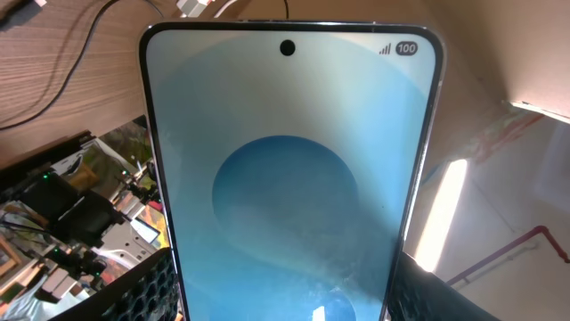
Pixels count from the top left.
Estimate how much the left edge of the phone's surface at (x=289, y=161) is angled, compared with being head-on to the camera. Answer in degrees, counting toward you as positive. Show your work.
Normal (right, down, forward): [-0.04, 0.37, -0.93]
Result: -2
